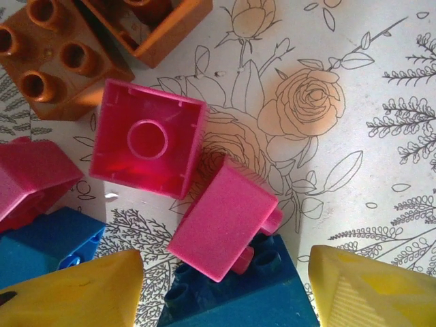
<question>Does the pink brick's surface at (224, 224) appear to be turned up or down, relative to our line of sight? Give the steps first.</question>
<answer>Normal (right, down, forward): [-0.06, 0.12, -0.99]
Result: Down</answer>
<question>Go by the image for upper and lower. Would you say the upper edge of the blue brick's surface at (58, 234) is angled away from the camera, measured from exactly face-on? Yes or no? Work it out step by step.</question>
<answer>Normal (right, down, forward): [0.43, -0.89, -0.14]
Result: Yes</answer>
